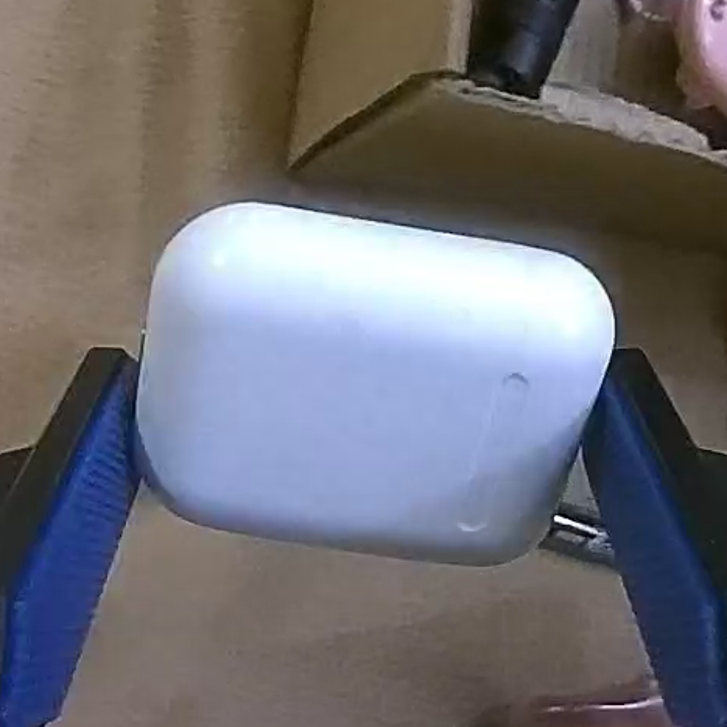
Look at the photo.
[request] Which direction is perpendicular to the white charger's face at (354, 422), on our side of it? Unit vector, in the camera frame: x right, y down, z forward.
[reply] (-0.01, 0.37, -0.93)
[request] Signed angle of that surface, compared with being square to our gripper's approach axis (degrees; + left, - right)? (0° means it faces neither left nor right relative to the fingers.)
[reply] 1
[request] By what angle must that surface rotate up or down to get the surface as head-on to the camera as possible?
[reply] Turn it 26 degrees up.
